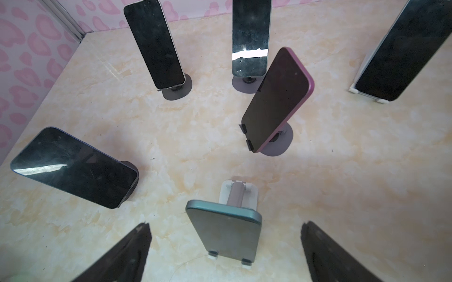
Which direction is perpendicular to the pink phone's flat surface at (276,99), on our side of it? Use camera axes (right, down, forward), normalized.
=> x=-0.92, y=0.11, z=-0.38
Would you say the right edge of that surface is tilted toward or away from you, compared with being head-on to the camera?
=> Toward
